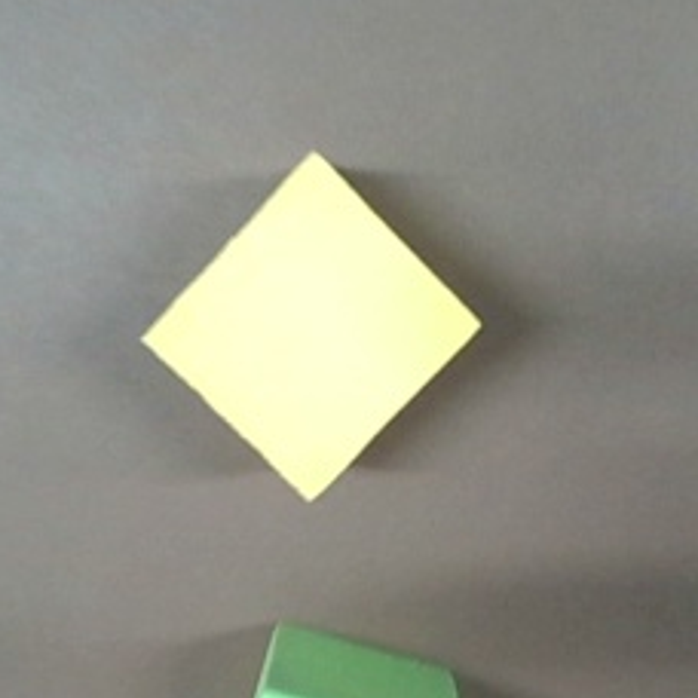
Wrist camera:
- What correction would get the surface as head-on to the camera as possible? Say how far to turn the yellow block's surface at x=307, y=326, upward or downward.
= Turn it 4 degrees up
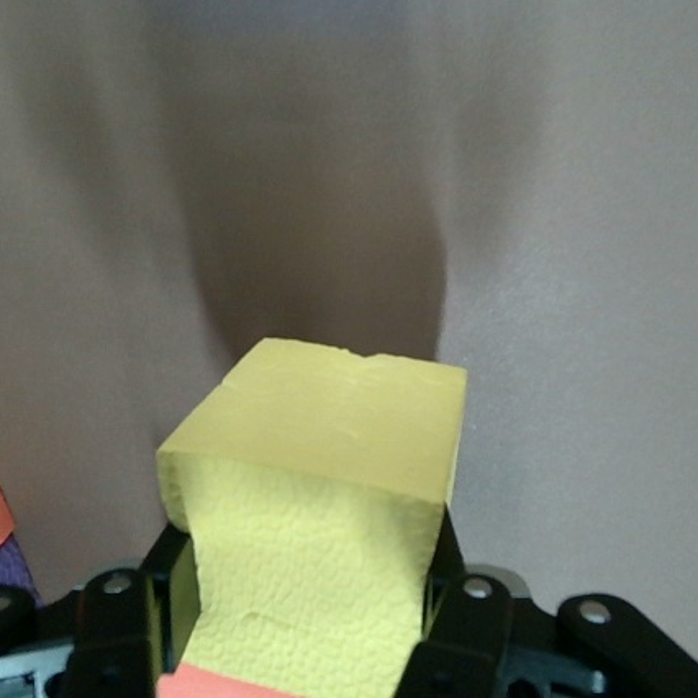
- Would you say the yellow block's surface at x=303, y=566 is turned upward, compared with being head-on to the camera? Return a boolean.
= False
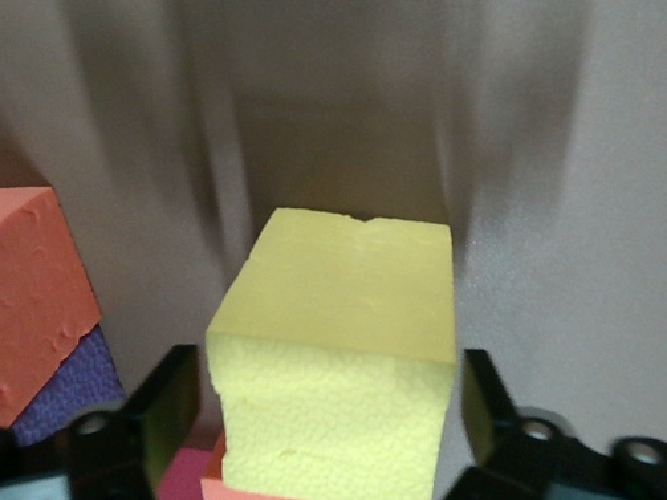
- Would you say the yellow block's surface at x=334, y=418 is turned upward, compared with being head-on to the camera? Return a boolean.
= False
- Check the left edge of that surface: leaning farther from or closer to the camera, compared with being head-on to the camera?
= Farther
